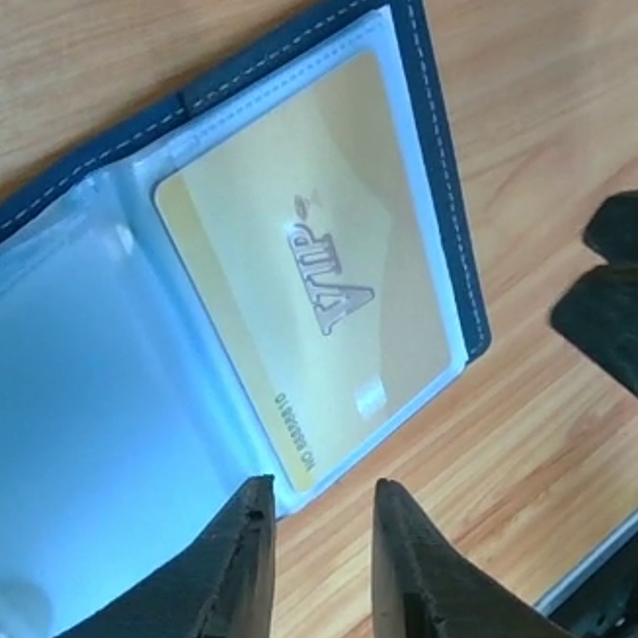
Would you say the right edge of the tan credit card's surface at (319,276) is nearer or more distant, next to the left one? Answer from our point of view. more distant
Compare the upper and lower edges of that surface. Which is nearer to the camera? upper
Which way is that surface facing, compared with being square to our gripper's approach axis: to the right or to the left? right
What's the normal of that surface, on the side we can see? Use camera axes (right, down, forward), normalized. [0.63, 0.32, -0.71]
